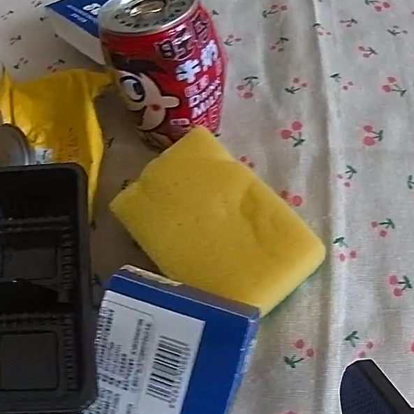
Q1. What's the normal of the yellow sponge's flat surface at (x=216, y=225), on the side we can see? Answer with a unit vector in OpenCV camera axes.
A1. x=-0.19, y=-0.38, z=-0.91

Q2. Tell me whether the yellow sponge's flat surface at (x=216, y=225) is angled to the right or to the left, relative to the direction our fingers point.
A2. Left

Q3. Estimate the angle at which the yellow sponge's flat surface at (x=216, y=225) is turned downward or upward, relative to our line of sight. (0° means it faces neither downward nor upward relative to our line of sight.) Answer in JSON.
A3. {"direction": "up", "degrees": 20}

